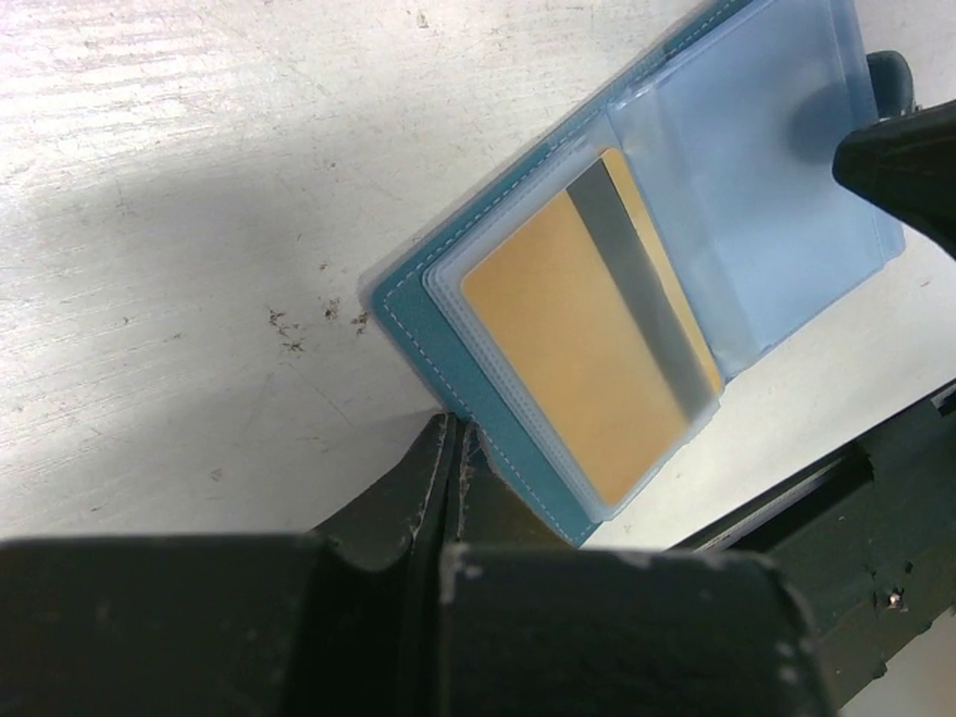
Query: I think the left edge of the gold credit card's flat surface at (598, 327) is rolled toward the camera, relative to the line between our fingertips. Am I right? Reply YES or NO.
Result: YES
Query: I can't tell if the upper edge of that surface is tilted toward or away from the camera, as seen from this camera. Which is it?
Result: toward the camera
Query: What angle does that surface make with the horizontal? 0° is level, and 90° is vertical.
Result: 1 deg
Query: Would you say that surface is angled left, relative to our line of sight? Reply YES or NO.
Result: NO
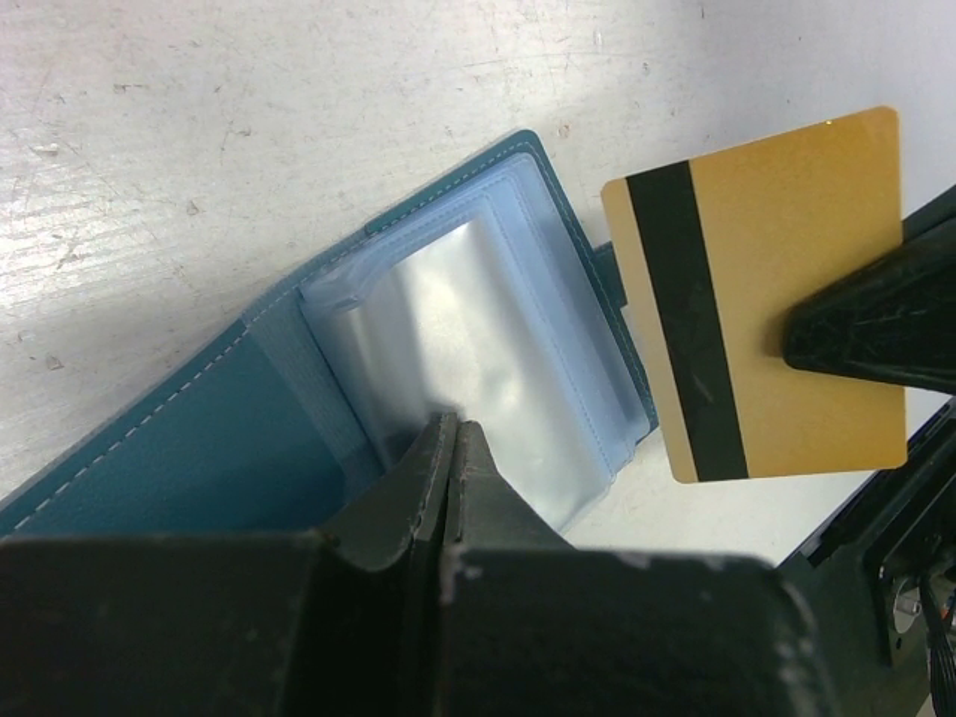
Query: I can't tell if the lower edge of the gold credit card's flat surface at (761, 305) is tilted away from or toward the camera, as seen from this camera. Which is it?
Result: away from the camera
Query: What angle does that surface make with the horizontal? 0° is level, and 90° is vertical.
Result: 52 deg
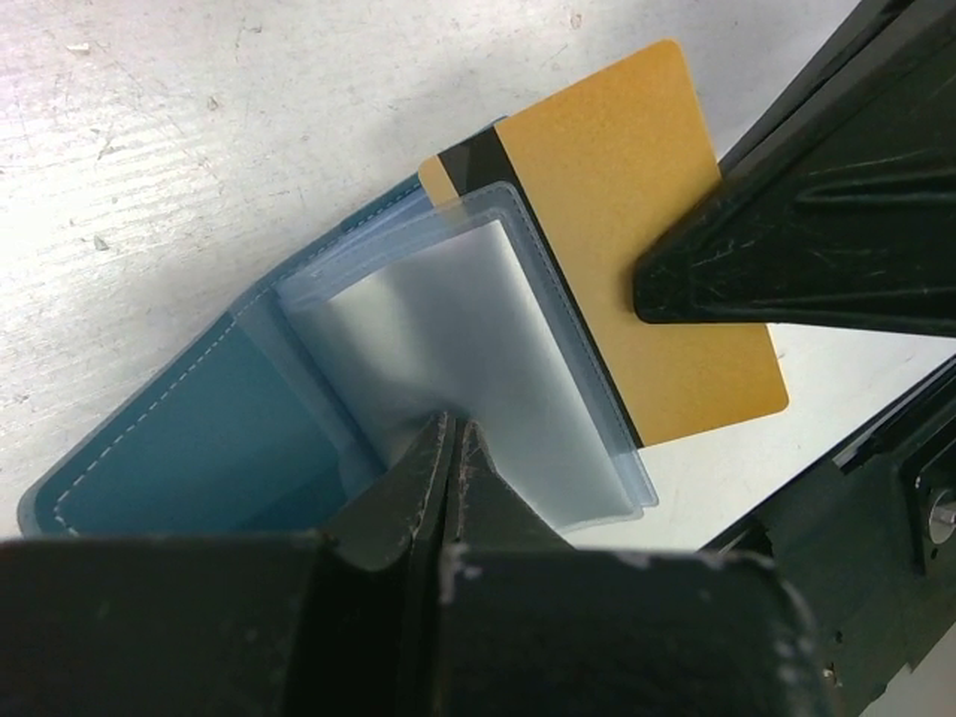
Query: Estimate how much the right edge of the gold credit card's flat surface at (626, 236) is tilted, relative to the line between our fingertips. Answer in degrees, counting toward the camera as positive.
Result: 5
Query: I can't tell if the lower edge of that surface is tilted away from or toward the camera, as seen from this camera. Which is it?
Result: away from the camera
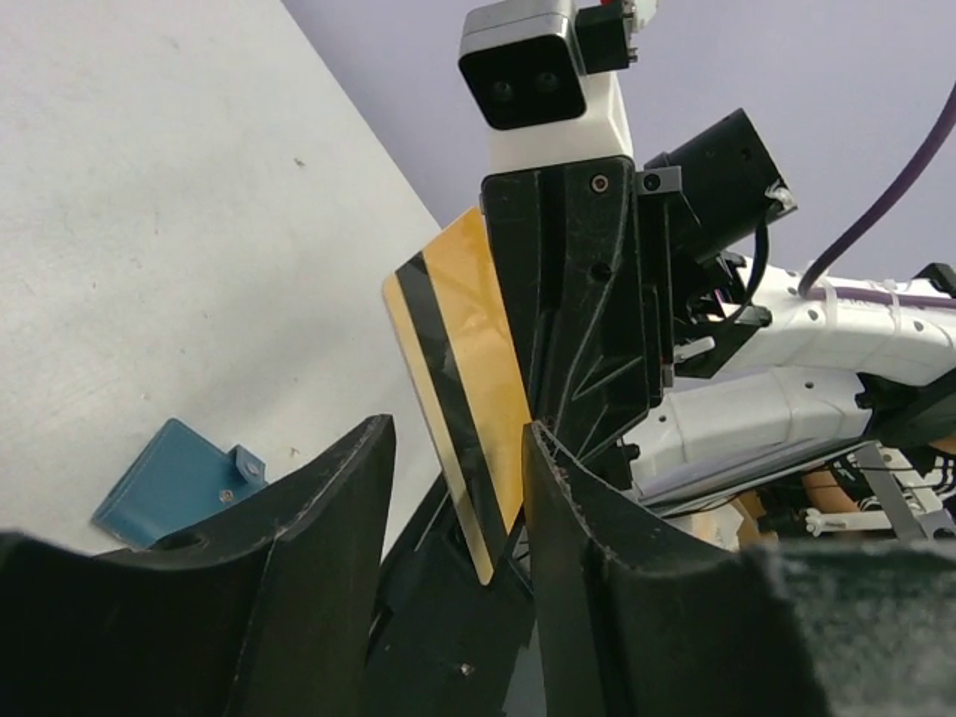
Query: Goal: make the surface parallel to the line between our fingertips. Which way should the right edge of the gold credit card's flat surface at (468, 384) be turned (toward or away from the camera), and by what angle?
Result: turn it toward the camera by 61 deg
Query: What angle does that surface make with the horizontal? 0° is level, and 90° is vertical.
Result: 25 deg
